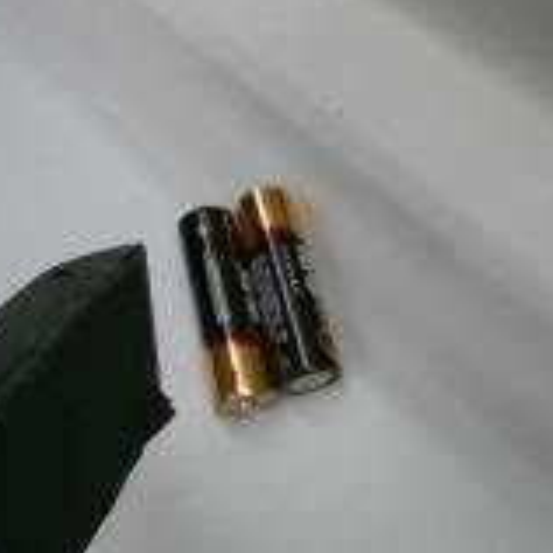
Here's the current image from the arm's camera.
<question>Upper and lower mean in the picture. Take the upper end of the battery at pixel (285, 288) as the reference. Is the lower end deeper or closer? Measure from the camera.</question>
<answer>Closer.</answer>
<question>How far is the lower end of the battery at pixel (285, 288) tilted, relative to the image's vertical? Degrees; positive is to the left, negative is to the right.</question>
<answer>-17</answer>
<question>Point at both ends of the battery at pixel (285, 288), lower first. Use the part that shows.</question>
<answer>(316, 387) and (255, 190)</answer>
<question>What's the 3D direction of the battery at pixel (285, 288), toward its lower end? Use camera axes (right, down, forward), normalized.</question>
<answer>x=0.27, y=0.86, z=-0.43</answer>
